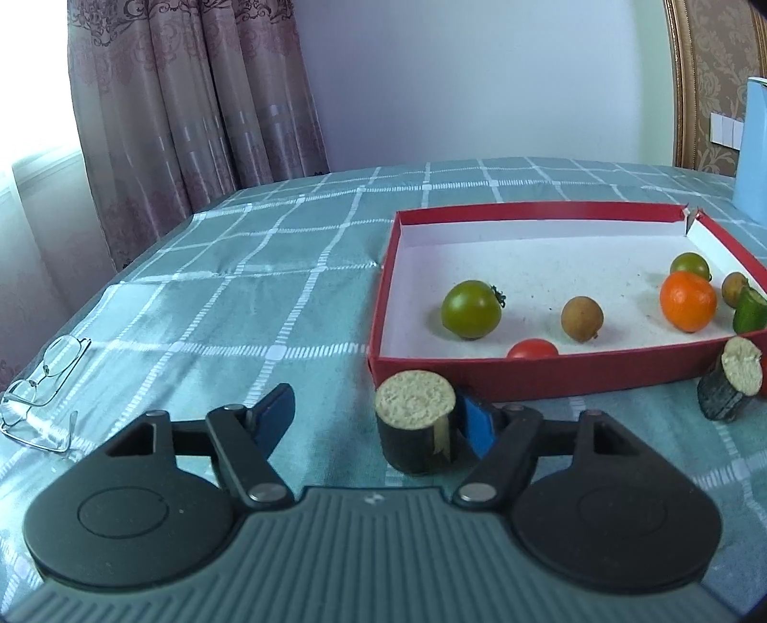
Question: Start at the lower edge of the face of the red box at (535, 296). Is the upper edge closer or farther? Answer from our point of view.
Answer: Farther.

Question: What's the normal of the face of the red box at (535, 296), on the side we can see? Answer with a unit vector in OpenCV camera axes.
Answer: [-0.14, -0.79, -0.59]

